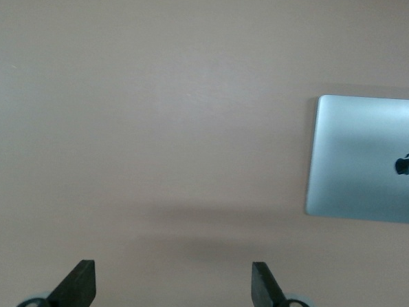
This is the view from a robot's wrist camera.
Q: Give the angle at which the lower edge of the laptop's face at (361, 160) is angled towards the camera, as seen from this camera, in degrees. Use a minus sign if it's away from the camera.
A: -5
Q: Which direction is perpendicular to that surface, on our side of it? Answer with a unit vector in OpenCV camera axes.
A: [-0.01, 0.04, -1.00]
